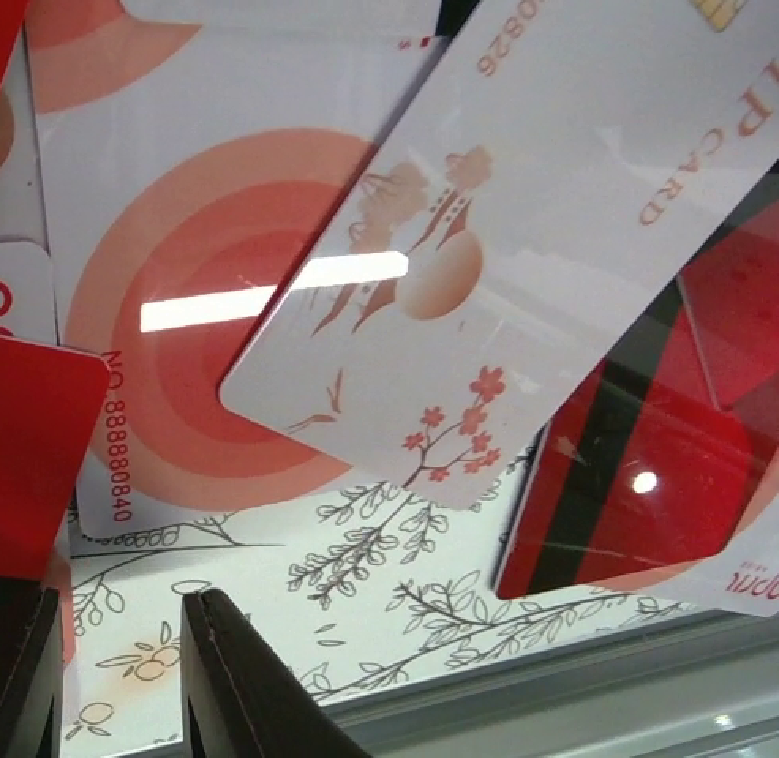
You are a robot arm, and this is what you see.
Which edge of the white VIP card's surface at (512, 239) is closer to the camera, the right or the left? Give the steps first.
Normal (right, down, forward): [0.53, 0.46, -0.72]
Result: Left
